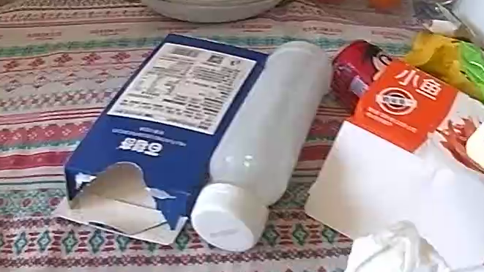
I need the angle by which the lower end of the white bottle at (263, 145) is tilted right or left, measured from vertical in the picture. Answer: 25° left.
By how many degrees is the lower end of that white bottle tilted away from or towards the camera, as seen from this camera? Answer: 45° towards.
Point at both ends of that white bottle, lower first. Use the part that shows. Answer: (219, 248) and (314, 44)
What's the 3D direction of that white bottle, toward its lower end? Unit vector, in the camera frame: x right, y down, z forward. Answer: x=-0.34, y=0.67, z=-0.66
